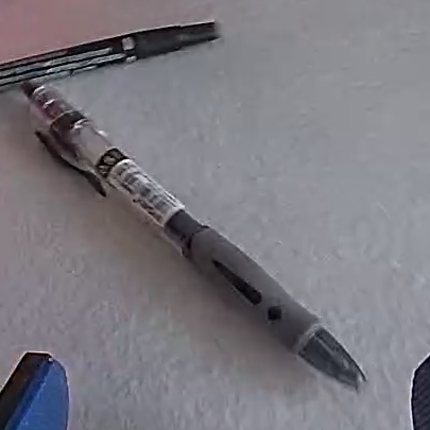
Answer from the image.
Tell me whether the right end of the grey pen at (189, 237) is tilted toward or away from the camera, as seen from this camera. Toward.
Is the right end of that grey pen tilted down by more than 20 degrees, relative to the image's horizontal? Yes.
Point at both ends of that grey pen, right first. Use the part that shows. (364, 380) and (18, 90)
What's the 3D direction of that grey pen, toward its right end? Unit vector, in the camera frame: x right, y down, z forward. x=0.70, y=0.56, z=-0.45
